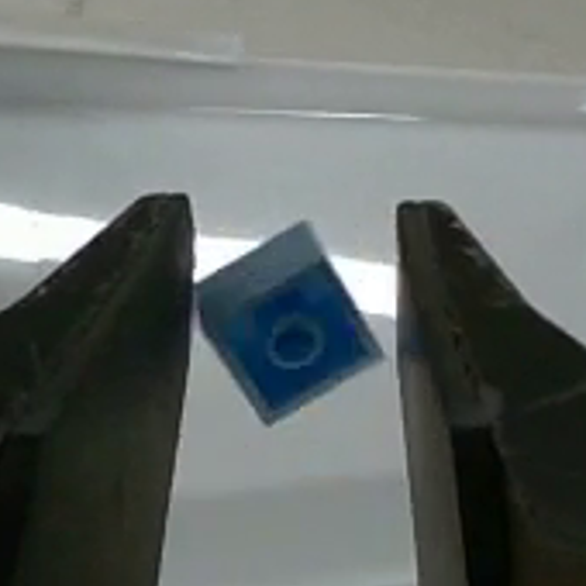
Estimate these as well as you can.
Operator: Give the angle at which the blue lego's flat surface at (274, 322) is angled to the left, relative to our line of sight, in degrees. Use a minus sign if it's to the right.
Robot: 6
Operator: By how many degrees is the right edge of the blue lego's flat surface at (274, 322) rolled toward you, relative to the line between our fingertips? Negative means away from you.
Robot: 2
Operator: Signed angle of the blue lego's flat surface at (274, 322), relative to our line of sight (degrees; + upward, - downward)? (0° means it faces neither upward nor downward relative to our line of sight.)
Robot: -4
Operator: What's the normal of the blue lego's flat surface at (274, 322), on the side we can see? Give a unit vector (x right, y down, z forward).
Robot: (-0.10, 0.05, -0.99)
